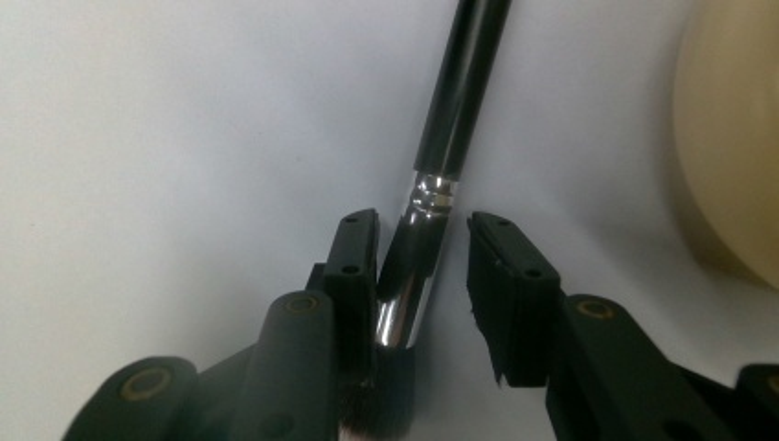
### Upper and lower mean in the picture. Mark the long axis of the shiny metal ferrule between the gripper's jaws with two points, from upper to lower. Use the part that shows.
<435, 176> and <389, 347>

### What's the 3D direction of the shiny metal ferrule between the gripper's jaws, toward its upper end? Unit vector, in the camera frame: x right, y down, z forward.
[0.24, -0.96, -0.16]

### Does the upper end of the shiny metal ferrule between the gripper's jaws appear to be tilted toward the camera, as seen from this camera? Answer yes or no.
Yes.

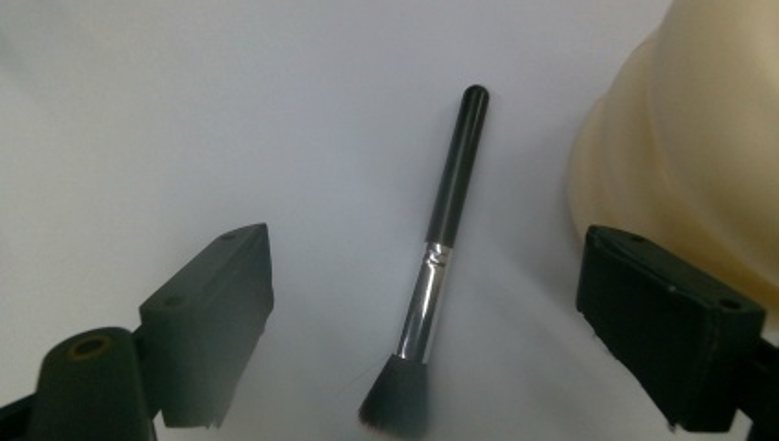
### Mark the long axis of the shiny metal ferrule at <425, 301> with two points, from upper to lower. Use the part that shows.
<440, 244> and <410, 360>

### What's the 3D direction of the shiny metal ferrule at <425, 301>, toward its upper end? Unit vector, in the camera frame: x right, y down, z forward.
[0.27, -0.93, 0.25]

